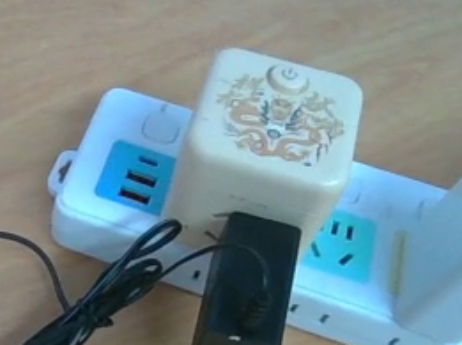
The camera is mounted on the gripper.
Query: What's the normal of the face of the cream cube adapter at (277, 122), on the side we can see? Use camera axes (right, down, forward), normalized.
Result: (0.23, -0.60, -0.76)
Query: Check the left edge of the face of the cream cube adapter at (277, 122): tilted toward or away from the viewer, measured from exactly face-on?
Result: toward
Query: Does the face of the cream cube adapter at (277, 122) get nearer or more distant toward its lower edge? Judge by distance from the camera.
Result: nearer
